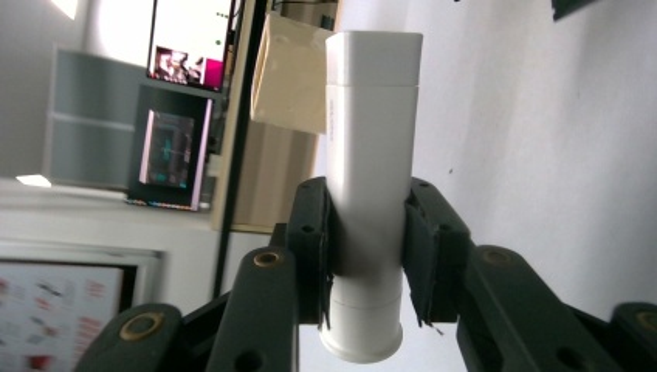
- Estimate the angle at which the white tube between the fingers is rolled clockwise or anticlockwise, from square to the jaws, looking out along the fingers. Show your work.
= Ends: upper (373,31); lower (364,362)
Axis, lower to upper (right, down, forward): x=0.00, y=-0.97, z=-0.25
Fingers: x=0.00, y=-0.30, z=0.95
Result: 0 degrees
